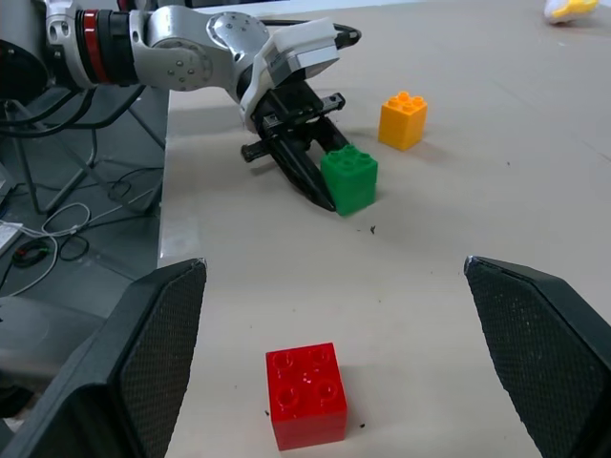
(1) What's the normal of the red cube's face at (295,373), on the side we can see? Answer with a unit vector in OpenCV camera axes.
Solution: x=-0.04, y=-0.64, z=-0.77
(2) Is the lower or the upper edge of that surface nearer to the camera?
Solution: Lower
